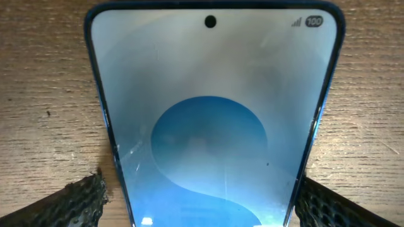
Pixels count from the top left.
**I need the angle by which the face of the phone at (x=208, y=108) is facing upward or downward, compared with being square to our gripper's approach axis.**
down by 1 degree

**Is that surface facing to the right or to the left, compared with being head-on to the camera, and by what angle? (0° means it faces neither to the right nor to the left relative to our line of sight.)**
0 degrees

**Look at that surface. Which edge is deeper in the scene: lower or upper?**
lower

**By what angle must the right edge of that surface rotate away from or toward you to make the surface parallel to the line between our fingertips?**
turn it away from me by 2 degrees

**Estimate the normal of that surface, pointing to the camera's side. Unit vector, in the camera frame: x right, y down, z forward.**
[-0.03, 0.45, -0.89]

